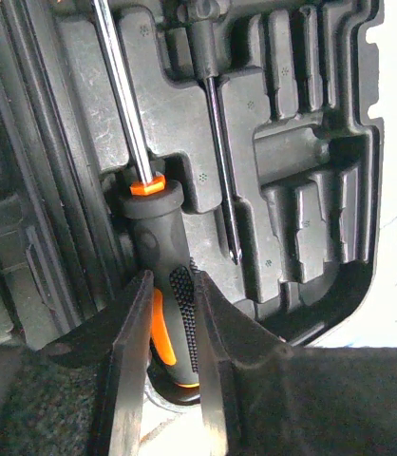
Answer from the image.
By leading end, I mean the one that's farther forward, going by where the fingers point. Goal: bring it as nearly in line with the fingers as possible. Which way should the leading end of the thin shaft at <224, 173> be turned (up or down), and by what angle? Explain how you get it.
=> Ends: upper <211, 77>; lower <236, 263>
Axis, lower to upper (right, down, forward): (-0.15, -0.93, -0.33)
Fingers: (-0.03, -0.76, 0.65)
Result: turn it 60° down
